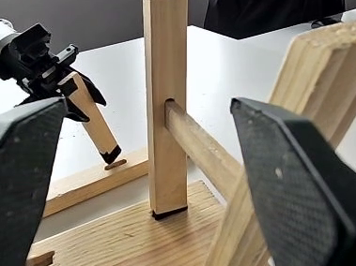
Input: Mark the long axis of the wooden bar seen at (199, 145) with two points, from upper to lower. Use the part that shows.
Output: (163, 105) and (239, 190)
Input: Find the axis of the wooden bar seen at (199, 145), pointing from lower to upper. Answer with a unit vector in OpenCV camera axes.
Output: [-0.44, -0.52, 0.73]
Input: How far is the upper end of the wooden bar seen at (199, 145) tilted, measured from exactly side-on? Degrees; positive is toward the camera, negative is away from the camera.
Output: -44
